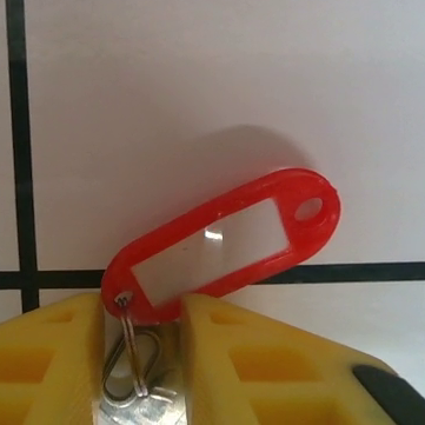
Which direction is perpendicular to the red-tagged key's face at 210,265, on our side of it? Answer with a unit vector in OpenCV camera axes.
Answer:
x=0.15, y=0.23, z=-0.96
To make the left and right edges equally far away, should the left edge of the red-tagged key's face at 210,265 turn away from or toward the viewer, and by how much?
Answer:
Turn it away from the viewer by 8°
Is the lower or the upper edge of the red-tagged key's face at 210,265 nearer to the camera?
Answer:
Upper
